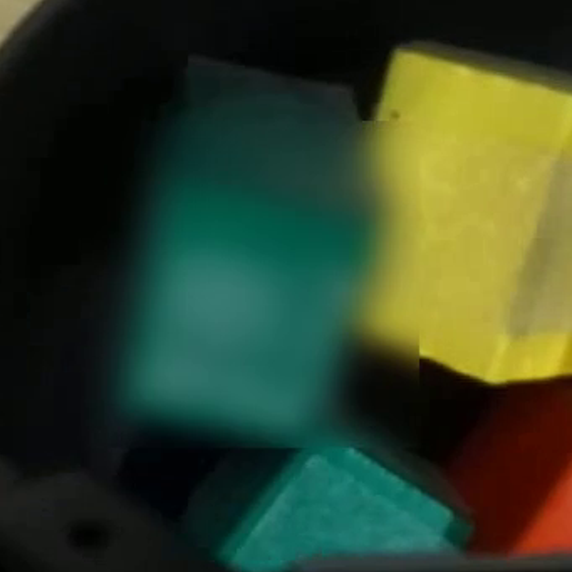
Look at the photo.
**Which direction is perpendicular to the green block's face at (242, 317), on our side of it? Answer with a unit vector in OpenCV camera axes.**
(0.07, 0.50, -0.87)

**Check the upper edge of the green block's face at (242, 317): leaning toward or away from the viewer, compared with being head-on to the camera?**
toward

